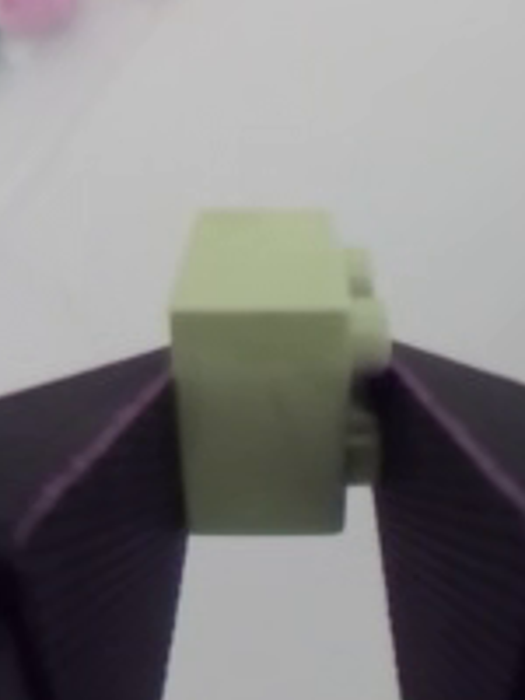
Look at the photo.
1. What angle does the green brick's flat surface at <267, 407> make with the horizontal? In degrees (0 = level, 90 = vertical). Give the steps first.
Normal (right, down, forward): (-0.03, 0.43, -0.90)
Up: (-0.23, -0.12, -0.97)
Result: 34 deg
